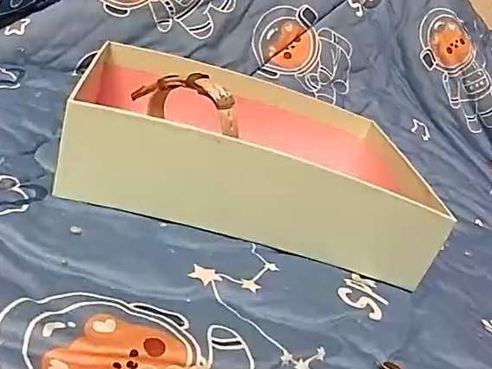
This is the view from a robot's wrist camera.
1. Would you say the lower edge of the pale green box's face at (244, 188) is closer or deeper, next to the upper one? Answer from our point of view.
Deeper
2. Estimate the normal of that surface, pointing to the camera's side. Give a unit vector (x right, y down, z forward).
[0.11, 0.43, -0.90]
